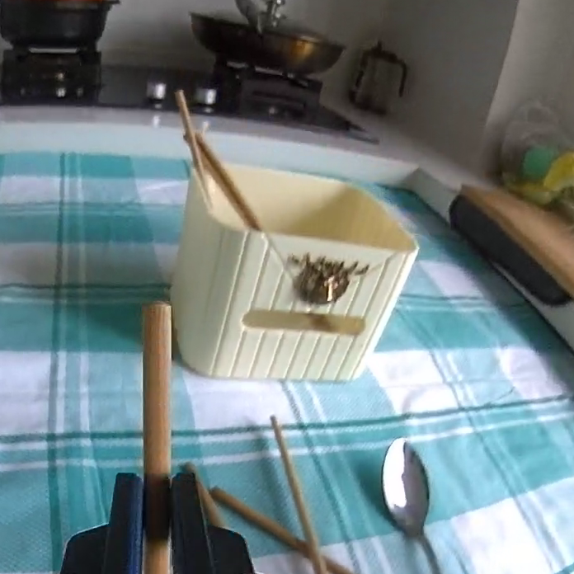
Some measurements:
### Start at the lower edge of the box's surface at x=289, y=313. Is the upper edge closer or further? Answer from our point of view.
Closer.

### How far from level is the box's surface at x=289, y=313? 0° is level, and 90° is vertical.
90°.

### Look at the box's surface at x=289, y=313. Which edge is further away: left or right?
The right edge.

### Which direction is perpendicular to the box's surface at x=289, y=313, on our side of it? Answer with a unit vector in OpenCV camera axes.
(0.26, 0.57, -0.78)

